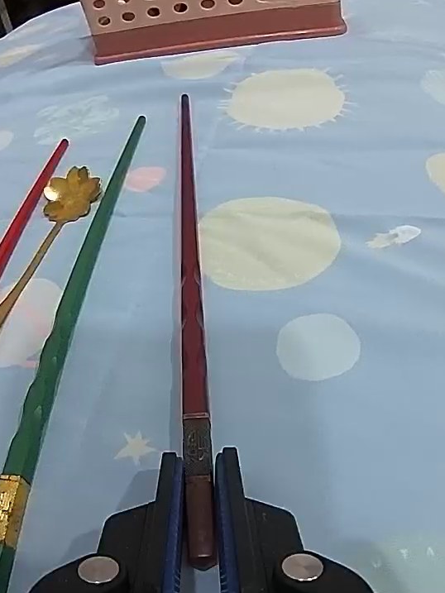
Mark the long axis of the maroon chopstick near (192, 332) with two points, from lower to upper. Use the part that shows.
(202, 569) and (184, 95)

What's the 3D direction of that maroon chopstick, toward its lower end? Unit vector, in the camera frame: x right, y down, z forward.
[0.07, 0.69, -0.72]

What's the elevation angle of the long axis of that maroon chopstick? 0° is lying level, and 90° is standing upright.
3°

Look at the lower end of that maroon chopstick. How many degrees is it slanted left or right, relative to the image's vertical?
2° right

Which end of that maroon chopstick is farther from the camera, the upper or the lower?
Upper

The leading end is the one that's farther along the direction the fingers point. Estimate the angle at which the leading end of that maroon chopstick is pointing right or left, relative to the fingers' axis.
3° left

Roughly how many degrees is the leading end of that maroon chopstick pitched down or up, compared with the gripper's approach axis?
34° up

